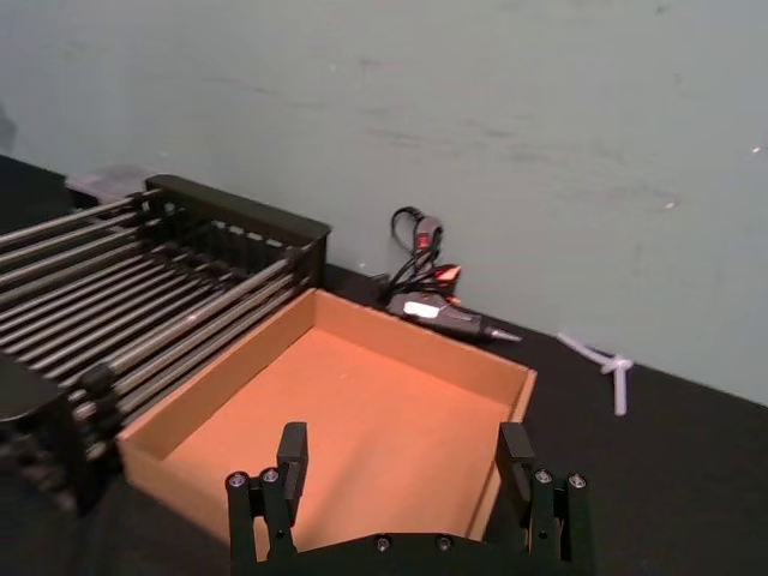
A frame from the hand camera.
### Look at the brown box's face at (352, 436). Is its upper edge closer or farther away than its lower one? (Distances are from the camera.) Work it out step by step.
Normal (right, down, forward): x=0.11, y=-0.86, z=-0.50
Result: Farther away

